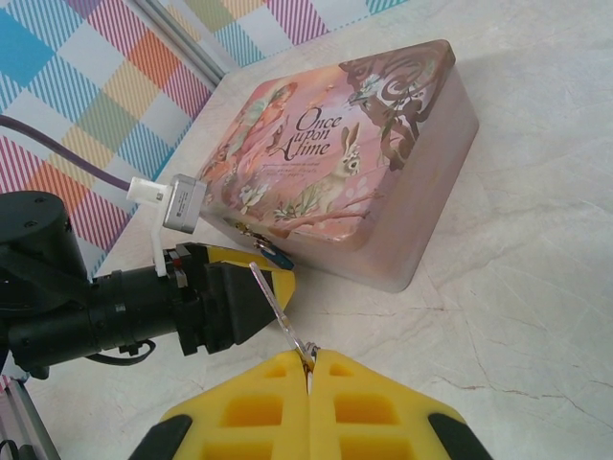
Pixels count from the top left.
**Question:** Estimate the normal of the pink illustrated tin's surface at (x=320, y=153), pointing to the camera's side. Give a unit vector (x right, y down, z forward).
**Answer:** x=-0.58, y=-0.49, z=-0.66

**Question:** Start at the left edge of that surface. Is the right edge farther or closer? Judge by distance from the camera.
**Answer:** Closer.

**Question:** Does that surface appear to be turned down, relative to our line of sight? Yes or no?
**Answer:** No.

